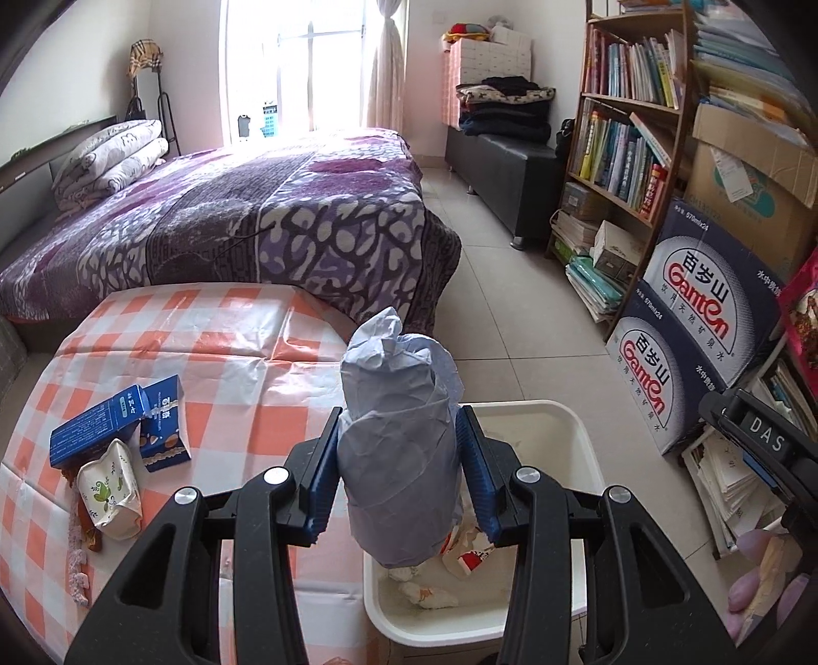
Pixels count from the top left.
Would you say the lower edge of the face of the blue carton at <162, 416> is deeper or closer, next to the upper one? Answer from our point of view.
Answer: closer
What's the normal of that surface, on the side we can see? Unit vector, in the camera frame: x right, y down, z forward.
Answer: (0.04, -0.75, -0.66)
